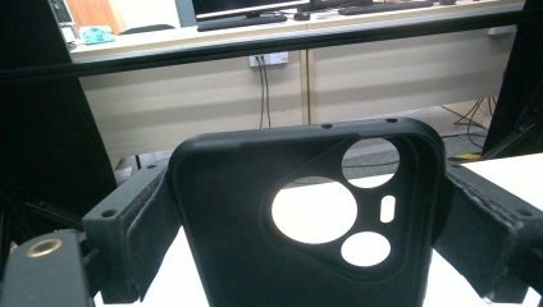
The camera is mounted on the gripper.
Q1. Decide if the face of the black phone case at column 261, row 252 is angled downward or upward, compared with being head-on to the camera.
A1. Downward

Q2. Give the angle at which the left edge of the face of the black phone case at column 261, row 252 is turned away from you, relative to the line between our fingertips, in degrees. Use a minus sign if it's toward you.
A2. 1

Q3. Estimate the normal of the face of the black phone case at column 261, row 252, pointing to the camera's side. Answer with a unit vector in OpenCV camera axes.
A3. x=-0.01, y=0.30, z=-0.96

